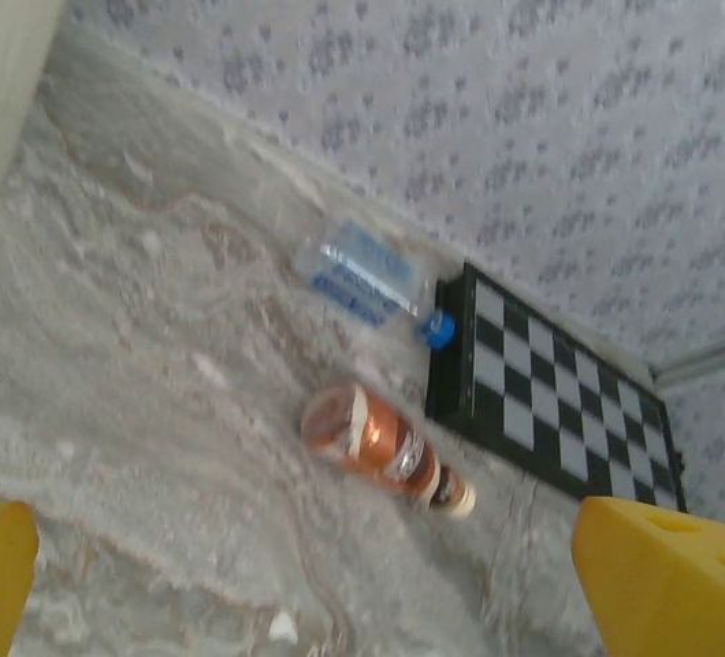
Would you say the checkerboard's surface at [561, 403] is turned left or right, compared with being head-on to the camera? right
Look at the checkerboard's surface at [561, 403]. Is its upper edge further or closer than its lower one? further
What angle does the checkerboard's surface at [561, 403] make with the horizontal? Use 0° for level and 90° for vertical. 0°
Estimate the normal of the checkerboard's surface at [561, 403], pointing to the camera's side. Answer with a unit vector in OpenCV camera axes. x=0.61, y=-0.41, z=-0.68
